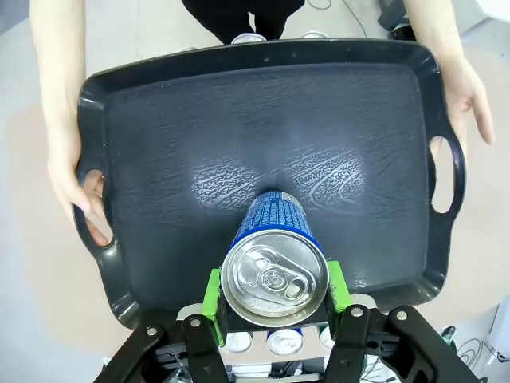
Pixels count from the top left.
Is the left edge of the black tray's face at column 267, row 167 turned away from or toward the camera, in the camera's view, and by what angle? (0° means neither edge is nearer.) 0°
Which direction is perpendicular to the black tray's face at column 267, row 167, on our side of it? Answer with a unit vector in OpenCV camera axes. [-0.03, 0.16, -0.99]
